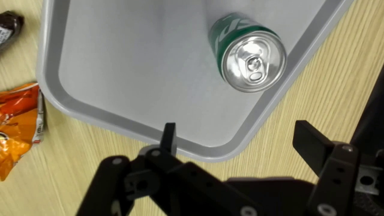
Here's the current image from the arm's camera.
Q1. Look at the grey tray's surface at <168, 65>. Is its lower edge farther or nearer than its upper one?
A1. Farther.

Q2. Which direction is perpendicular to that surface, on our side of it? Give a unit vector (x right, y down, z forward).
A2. x=-0.01, y=0.50, z=-0.87

